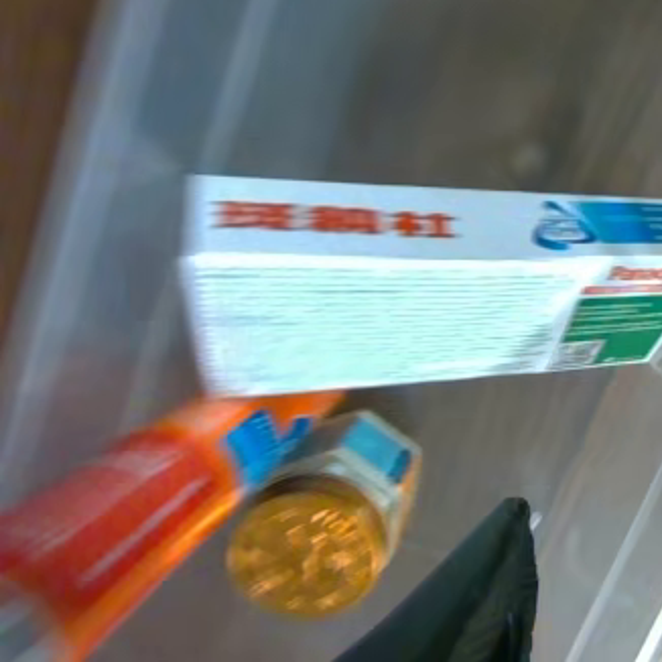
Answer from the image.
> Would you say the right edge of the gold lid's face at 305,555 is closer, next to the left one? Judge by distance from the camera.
yes
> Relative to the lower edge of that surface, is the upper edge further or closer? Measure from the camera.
closer
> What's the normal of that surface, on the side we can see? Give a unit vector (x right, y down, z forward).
x=-0.32, y=0.28, z=-0.90
